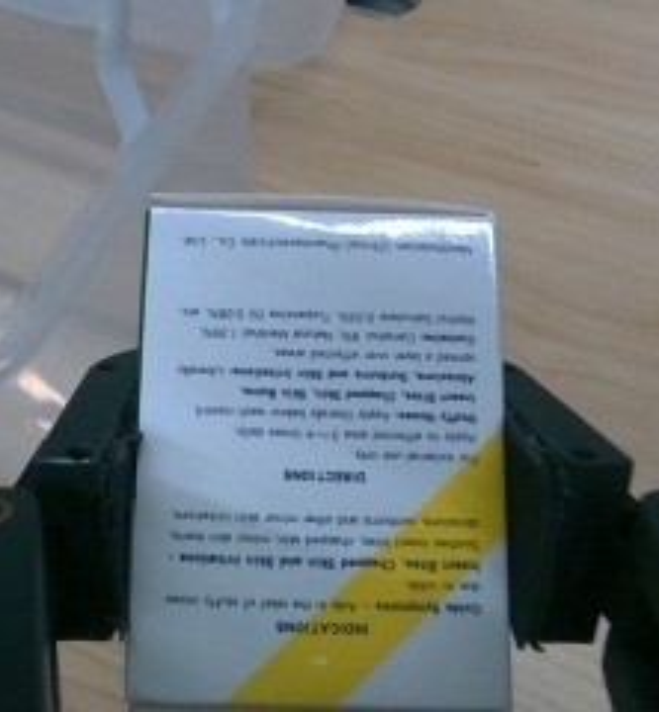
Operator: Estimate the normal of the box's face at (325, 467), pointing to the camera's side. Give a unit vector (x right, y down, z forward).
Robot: [0.11, -0.22, -0.97]
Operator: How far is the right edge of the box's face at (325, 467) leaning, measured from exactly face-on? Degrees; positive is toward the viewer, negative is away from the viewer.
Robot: -6
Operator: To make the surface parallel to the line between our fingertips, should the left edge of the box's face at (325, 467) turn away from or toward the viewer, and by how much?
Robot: turn it 2° toward the viewer
